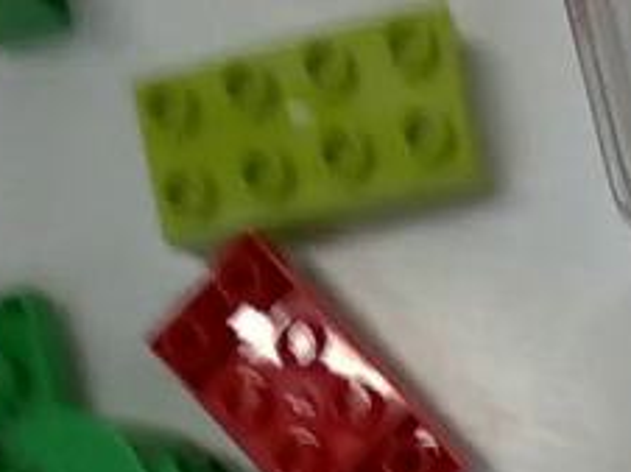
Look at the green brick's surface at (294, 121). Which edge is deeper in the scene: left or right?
The left edge.

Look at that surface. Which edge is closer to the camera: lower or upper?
The lower edge.

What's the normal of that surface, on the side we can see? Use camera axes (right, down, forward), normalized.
(-0.31, -0.21, -0.93)

